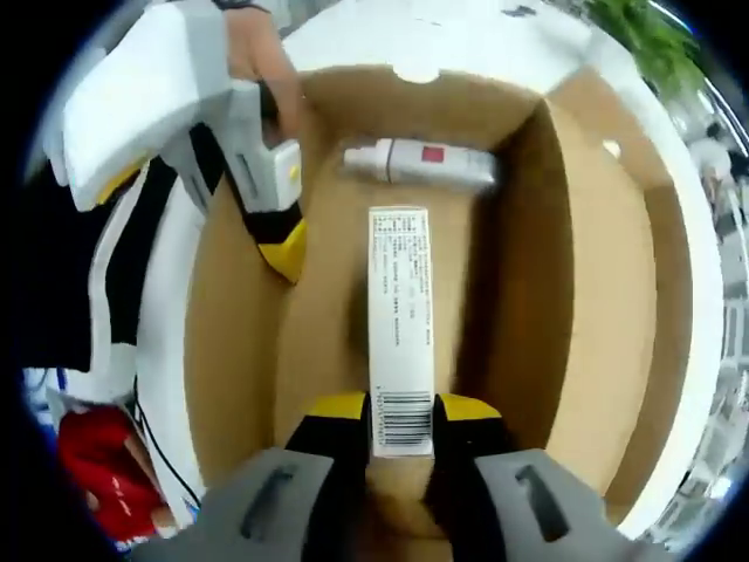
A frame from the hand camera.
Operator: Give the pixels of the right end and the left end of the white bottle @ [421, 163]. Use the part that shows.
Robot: [497, 173] and [344, 161]
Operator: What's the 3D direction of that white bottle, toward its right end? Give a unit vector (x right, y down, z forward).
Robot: [0.98, 0.09, -0.16]
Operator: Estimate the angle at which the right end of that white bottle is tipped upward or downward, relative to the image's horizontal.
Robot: Down by 5°
